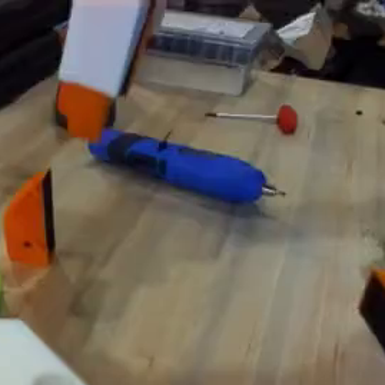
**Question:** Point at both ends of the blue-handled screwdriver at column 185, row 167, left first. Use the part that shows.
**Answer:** column 91, row 138 and column 282, row 197

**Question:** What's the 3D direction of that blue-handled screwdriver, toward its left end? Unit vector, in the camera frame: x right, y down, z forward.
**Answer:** (-0.89, -0.30, 0.34)

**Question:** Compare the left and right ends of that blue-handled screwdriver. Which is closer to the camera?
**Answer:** Right

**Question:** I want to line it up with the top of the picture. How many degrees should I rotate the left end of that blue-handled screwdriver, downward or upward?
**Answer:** Turn it down by 17 degrees

